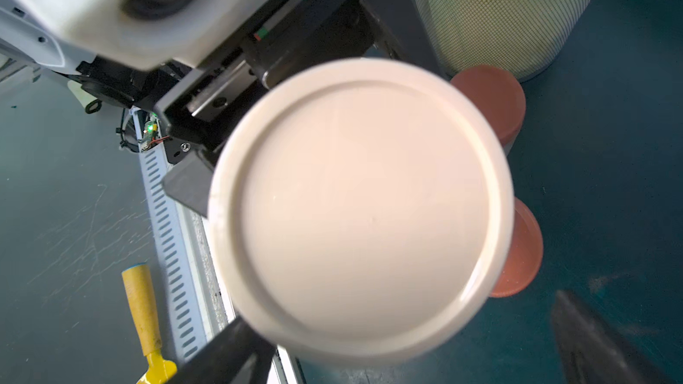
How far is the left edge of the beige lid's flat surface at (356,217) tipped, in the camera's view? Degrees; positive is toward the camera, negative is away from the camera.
-4
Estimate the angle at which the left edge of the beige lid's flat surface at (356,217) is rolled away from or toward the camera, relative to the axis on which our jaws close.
Toward the camera by 6°.
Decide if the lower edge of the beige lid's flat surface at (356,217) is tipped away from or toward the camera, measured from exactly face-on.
Away from the camera.
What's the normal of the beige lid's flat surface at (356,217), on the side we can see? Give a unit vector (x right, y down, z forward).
x=-0.12, y=0.08, z=-0.99
